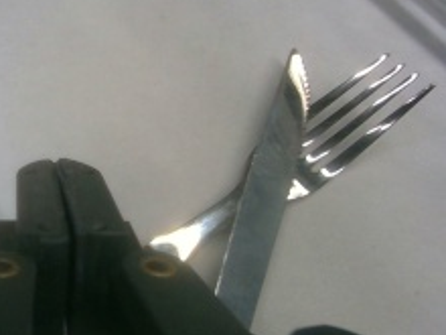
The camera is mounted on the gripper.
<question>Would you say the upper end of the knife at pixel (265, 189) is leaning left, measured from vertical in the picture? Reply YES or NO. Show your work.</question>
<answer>Ends: upper (304, 52); lower (227, 319)
Result: NO</answer>
